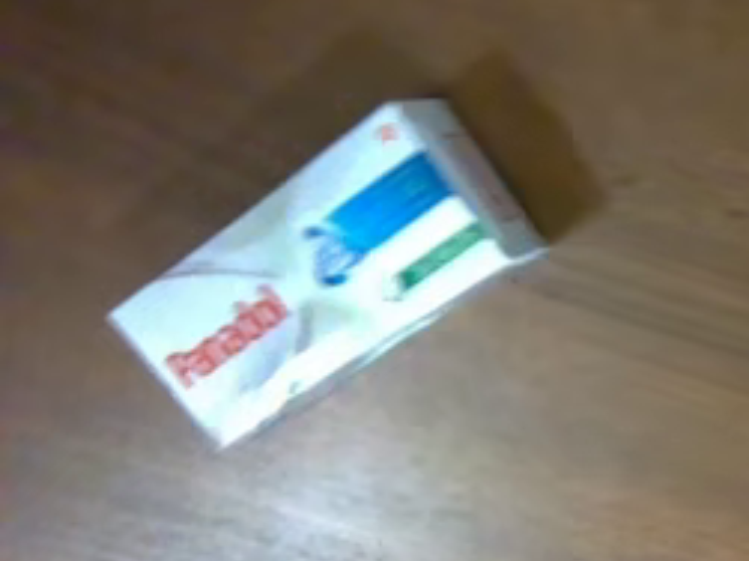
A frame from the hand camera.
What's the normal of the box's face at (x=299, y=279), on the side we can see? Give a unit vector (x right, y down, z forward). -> [-0.57, 0.25, -0.78]
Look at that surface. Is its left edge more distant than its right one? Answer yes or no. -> Yes
